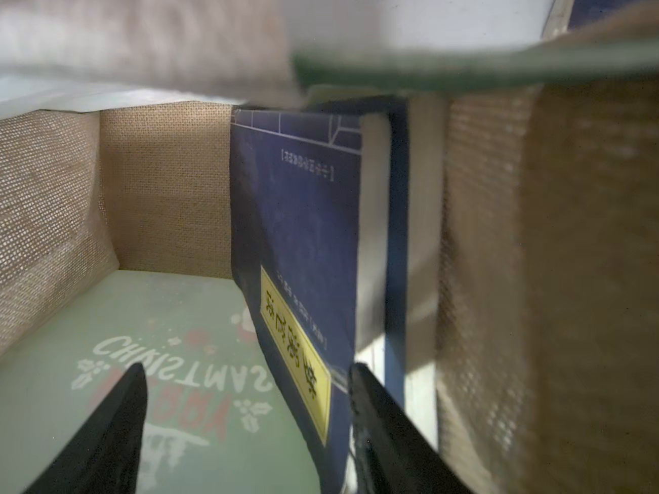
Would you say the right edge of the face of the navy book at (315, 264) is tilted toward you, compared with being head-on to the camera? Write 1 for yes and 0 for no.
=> 1
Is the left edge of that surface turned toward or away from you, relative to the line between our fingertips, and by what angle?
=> away from me by 75°
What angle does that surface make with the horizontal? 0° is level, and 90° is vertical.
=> 60°
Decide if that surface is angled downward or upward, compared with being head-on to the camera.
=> downward
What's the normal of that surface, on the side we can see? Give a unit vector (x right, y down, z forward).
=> (-0.89, 0.14, -0.44)
